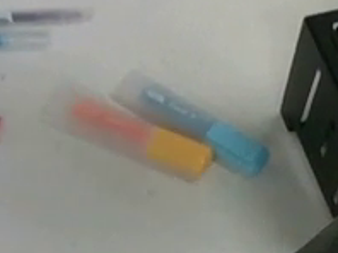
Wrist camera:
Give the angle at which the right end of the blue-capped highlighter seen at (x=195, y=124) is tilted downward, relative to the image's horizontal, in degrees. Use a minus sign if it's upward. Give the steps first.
Ends: right (x=264, y=166); left (x=122, y=80)
Result: 31
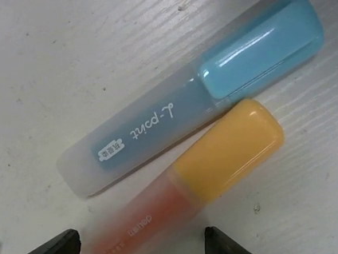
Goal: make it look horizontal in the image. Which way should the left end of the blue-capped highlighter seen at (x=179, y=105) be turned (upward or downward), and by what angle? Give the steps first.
Ends: left (x=67, y=183); right (x=315, y=12)
Result: Turn it upward by 35 deg.
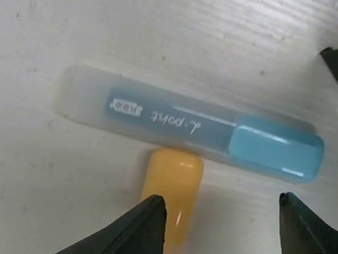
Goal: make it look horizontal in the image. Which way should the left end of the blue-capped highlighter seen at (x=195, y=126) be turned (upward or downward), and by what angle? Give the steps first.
Ends: left (x=60, y=88); right (x=320, y=163)
Result: Turn it downward by 16 deg.
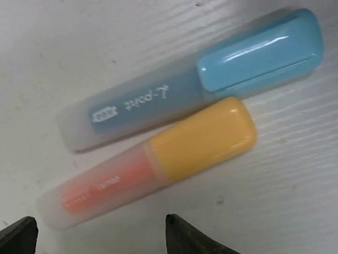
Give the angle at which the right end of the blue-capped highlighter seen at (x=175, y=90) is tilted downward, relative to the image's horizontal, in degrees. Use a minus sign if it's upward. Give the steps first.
Ends: right (x=321, y=35); left (x=61, y=133)
Result: -21
